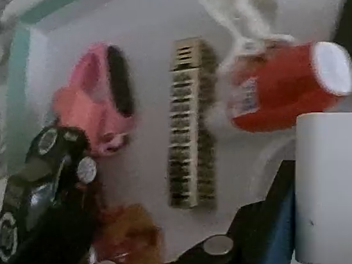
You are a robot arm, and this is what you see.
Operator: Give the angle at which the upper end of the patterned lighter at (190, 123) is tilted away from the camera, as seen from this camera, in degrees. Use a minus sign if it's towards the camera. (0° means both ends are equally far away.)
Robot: 10
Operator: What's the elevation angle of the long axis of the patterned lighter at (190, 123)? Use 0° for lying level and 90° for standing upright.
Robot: 1°
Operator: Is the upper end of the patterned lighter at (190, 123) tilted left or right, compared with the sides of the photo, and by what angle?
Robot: right by 1°
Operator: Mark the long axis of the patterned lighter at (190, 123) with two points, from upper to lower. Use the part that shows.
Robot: (193, 37) and (192, 209)
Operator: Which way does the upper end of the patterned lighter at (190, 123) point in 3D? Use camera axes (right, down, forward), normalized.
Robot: x=0.03, y=-0.99, z=0.15
